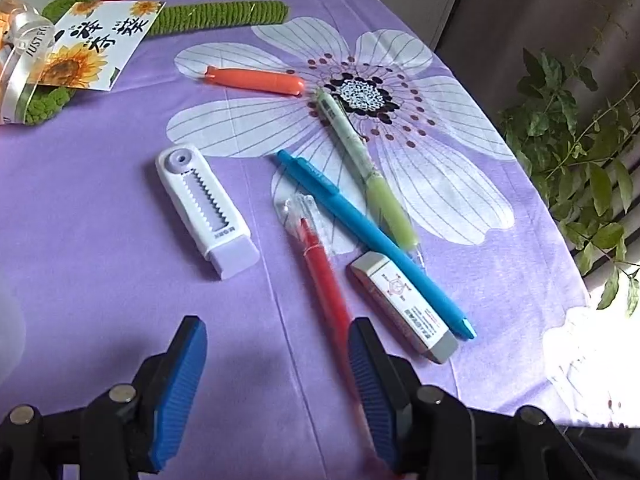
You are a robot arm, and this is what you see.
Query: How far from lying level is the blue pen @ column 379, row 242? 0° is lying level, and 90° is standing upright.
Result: 0 deg
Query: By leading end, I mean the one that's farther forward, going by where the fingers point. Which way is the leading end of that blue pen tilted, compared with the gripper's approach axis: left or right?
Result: left
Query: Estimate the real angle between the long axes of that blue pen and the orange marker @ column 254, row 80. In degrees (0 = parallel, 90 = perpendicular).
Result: 40 deg
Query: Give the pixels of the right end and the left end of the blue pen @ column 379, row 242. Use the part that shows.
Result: column 475, row 337 and column 278, row 151
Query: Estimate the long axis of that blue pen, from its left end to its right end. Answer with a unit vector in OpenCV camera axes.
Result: x=0.71, y=0.68, z=-0.21
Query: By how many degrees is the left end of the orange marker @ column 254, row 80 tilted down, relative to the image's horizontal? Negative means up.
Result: -7
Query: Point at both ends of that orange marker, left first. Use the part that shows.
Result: column 204, row 74 and column 304, row 87
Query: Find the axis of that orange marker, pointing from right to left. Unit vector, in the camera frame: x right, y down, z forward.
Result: x=-0.98, y=-0.16, z=-0.13
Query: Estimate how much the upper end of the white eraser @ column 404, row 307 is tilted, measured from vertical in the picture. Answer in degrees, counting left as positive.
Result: 39
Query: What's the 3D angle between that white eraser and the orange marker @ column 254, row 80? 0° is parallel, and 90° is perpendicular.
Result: 47 deg
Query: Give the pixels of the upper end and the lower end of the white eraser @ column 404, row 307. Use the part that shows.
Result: column 361, row 254 and column 446, row 360
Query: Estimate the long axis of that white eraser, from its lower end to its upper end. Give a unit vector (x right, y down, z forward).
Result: x=-0.61, y=-0.75, z=0.26
